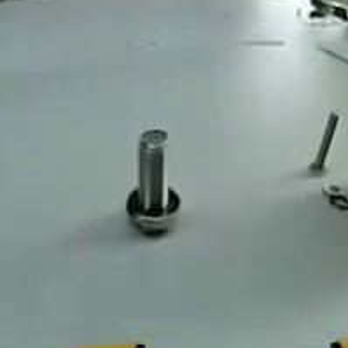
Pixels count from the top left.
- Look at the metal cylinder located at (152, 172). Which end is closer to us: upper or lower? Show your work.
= Ends: lower (153, 214); upper (150, 130)
Axis, upper to lower (right, down, forward): x=0.00, y=0.83, z=0.56
Result: The upper end
